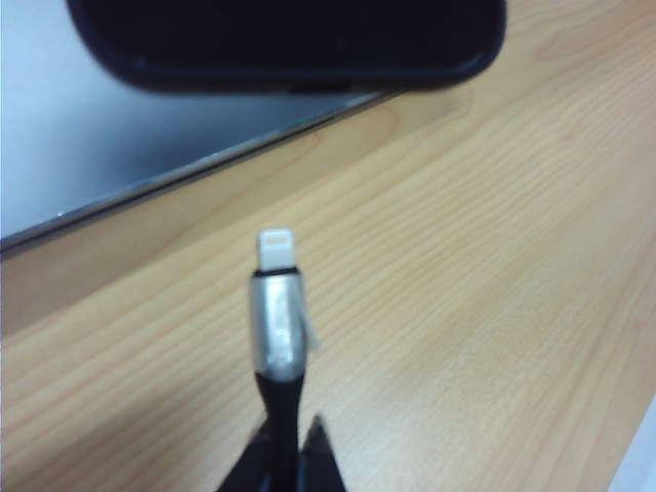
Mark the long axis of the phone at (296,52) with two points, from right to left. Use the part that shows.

(502,49) and (77,54)

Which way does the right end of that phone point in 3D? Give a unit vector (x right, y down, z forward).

(0.94, -0.14, 0.30)

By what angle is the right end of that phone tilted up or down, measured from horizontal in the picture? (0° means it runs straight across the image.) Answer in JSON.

{"direction": "up", "degrees": 1}

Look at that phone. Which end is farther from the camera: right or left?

right

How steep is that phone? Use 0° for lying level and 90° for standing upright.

12°

